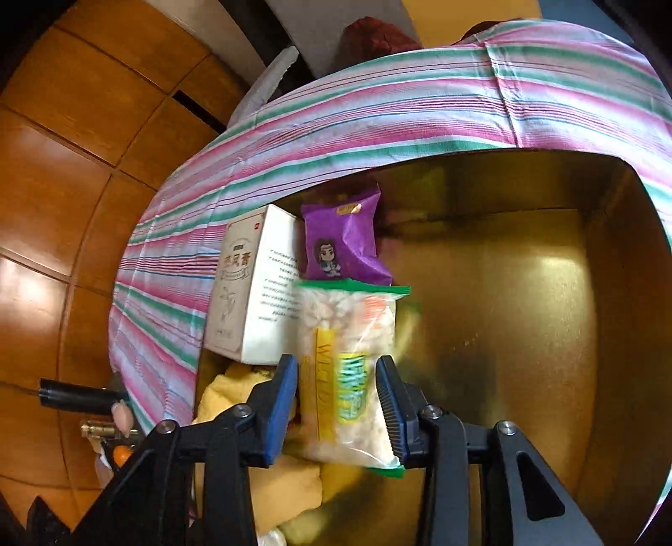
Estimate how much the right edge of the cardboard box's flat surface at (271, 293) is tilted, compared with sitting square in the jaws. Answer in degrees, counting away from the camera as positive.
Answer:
49
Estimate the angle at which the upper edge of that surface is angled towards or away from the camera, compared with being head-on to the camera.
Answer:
1° away from the camera
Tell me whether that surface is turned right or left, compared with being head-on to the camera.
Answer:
right
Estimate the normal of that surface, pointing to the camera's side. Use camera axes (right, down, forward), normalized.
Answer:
[0.76, -0.06, -0.64]
